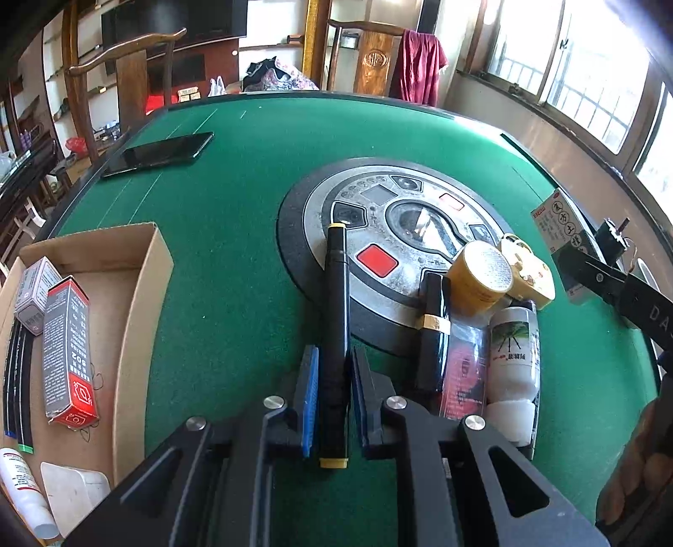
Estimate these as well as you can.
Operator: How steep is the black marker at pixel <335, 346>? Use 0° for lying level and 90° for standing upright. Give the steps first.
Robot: Ends: lower <331, 469>; upper <339, 221>
Axis, upper to lower (right, down, forward): x=-0.02, y=0.79, z=-0.62
Up: x=0.11, y=-0.60, z=-0.79
Result: 1°
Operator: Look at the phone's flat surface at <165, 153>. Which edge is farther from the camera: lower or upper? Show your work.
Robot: Normal (right, down, forward): x=0.10, y=-0.59, z=-0.80
Result: upper
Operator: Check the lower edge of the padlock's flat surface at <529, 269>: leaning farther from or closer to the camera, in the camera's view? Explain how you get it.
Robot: Normal (right, down, forward): x=0.13, y=-0.59, z=-0.79
Result: closer
